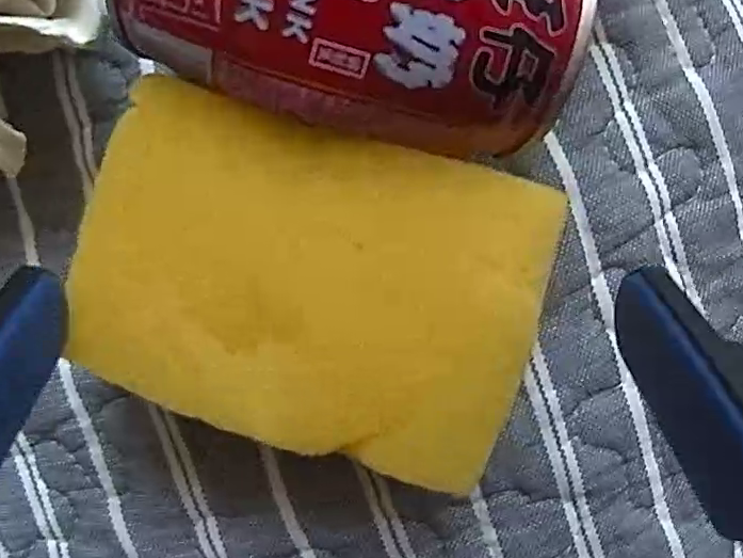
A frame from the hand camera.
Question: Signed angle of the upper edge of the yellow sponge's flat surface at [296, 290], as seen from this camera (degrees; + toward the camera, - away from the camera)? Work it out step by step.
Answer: Normal (right, down, forward): [0.02, 0.12, -0.99]
Result: 8

